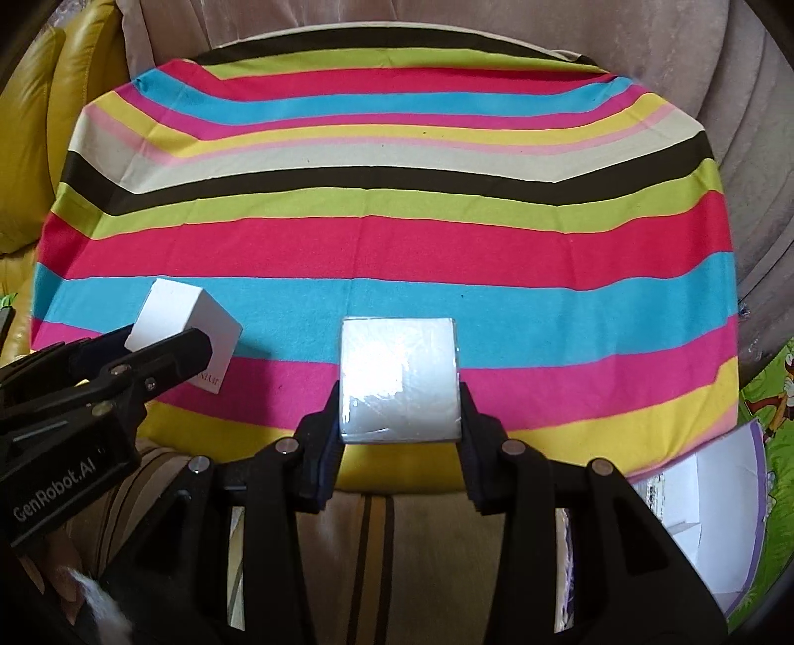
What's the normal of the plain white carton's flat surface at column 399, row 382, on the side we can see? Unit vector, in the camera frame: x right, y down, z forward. x=-0.02, y=-0.33, z=-0.95
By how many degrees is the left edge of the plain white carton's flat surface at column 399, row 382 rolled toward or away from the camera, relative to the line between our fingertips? 1 degree away
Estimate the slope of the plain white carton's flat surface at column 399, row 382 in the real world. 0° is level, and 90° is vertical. 11 degrees
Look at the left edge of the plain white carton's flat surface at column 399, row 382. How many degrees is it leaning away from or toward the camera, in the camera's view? 1 degree away
